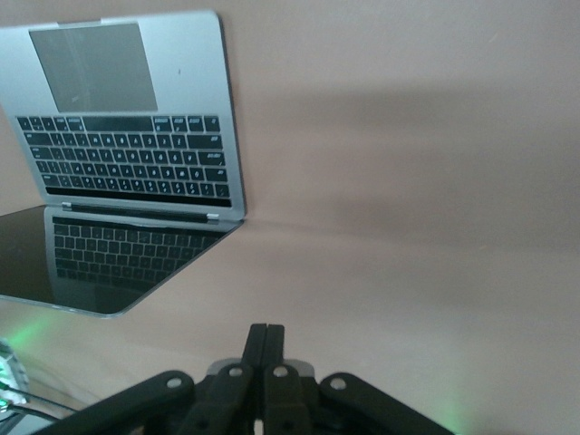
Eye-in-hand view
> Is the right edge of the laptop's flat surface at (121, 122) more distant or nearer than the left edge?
nearer
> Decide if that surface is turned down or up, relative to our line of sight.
down
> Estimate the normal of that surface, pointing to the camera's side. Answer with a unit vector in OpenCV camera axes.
x=-0.27, y=0.46, z=-0.85
